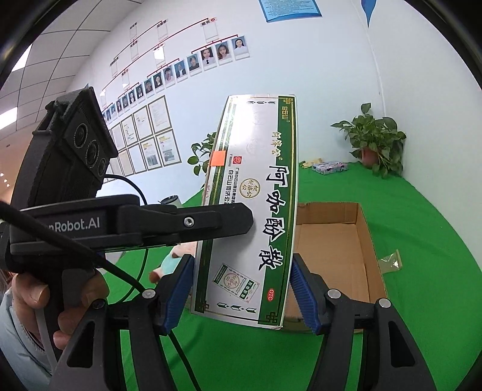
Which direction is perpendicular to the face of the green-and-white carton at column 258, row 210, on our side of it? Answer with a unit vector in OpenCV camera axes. x=-0.20, y=-0.31, z=-0.93
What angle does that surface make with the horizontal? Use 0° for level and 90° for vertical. 49 degrees.
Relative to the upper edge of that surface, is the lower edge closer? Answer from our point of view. Yes.
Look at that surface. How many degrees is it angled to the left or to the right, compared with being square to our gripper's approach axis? Left by 13 degrees.
